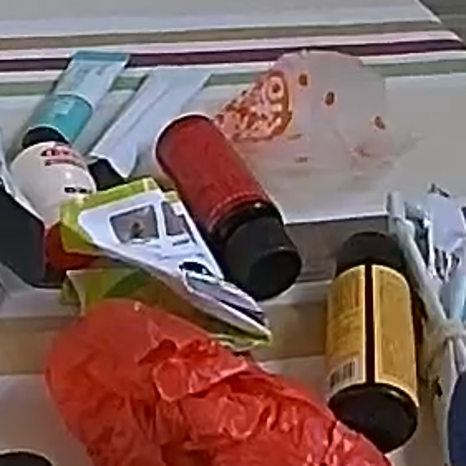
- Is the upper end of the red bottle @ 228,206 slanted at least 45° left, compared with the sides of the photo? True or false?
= false
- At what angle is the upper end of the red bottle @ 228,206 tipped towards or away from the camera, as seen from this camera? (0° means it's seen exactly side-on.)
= away by 43°
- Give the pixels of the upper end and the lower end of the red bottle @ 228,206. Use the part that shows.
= 173,121 and 283,292
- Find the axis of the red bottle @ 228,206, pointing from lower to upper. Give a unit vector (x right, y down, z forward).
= x=-0.40, y=-0.64, z=0.65
